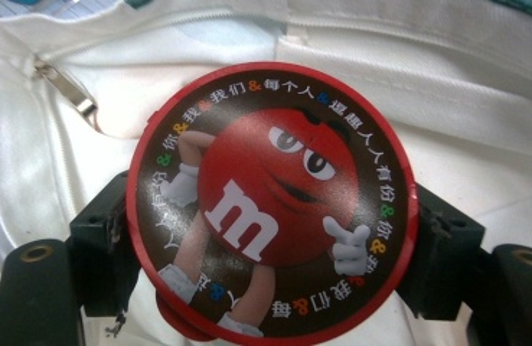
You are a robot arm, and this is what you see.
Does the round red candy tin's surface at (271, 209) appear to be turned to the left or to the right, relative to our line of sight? To the right.
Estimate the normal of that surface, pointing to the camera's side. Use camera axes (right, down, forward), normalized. [0.12, -0.24, -0.96]
